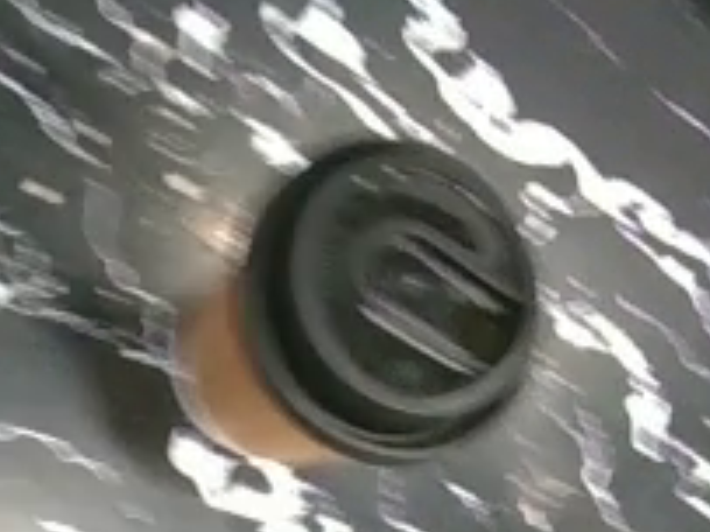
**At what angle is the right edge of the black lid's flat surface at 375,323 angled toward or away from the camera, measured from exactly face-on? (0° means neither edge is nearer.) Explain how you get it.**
Normal (right, down, forward): (0.49, -0.29, -0.82)
Result: 31° away.

